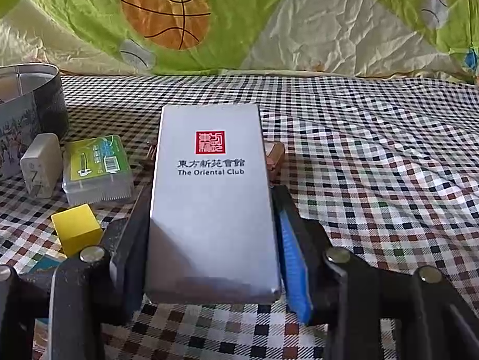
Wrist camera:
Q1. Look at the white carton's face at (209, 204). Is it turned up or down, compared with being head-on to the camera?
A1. Up

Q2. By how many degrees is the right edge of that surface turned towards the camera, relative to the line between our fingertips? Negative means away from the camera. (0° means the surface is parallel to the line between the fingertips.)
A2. 1

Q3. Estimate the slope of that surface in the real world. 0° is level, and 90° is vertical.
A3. 26 degrees

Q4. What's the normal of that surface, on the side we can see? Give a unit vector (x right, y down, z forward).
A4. (0.05, -0.52, -0.85)

